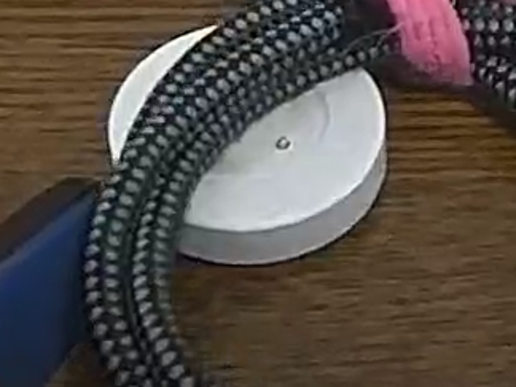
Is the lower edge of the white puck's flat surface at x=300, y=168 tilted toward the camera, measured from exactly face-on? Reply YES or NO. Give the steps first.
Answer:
Normal (right, down, forward): [-0.03, -0.53, -0.85]
Result: YES
